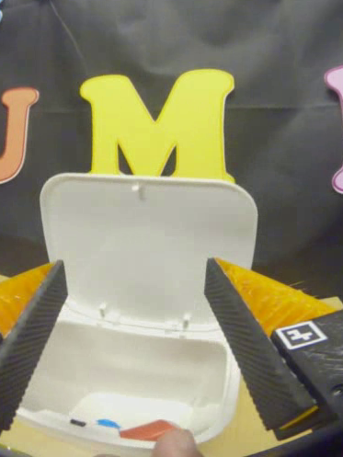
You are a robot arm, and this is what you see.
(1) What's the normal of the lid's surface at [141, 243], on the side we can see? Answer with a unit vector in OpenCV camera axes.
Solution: (-0.17, 0.54, -0.82)
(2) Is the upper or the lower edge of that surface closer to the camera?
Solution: The upper edge.
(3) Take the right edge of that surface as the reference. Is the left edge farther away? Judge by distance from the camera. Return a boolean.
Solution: True
